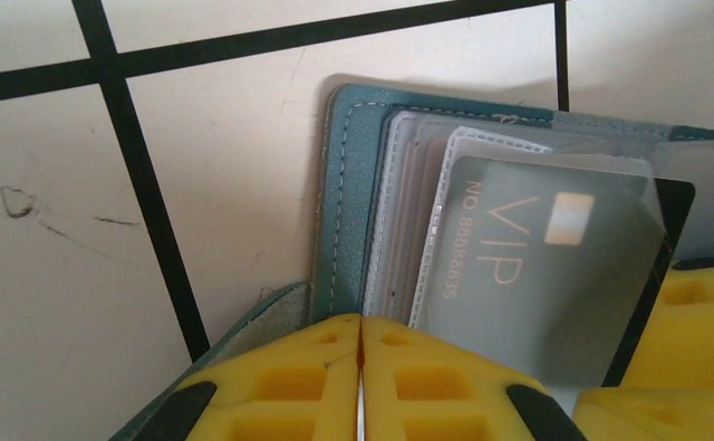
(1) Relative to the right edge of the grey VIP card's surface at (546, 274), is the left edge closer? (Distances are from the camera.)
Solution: Yes
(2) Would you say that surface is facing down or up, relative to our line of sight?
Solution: Down
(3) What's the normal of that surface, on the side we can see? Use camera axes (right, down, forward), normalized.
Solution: (0.11, 0.40, -0.91)
